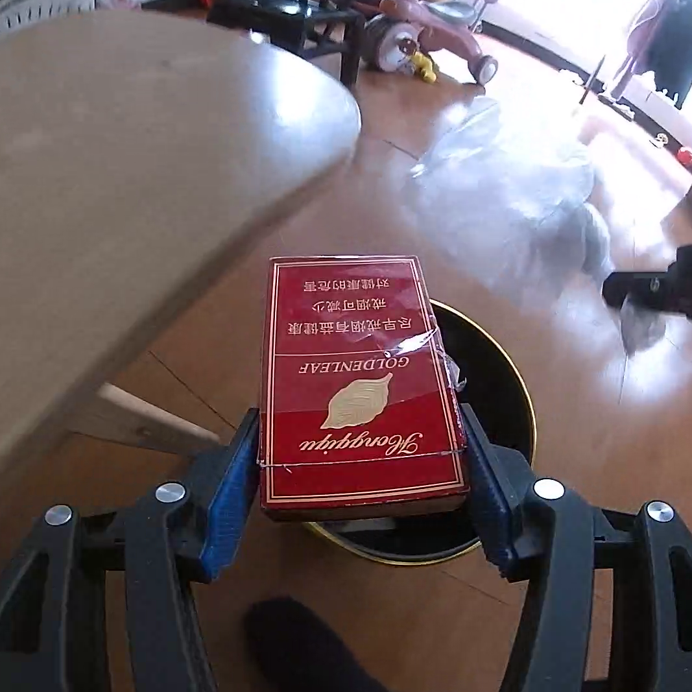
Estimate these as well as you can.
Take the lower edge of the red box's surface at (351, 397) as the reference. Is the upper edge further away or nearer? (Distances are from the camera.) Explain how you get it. Normal (right, down, forward): x=0.03, y=-0.56, z=-0.83
Result: Further away.
